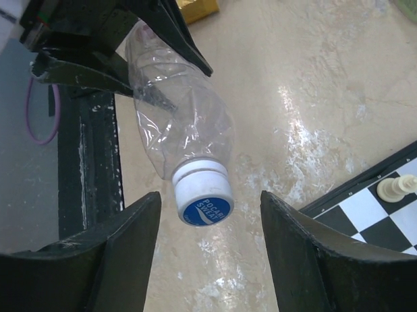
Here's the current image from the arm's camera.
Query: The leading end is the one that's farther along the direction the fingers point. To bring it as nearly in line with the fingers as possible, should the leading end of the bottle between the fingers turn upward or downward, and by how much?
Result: turn it 6° down
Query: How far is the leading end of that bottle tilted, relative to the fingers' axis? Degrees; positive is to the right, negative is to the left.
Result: -20
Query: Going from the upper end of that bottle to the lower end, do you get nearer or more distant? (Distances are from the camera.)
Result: nearer
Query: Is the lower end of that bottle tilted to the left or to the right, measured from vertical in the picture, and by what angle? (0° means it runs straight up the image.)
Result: 22° right
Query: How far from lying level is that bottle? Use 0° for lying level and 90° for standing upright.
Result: 13°
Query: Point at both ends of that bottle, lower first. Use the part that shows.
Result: (219, 221) and (139, 20)
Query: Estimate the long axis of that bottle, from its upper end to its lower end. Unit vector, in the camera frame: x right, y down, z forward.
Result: (0.33, 0.76, -0.55)
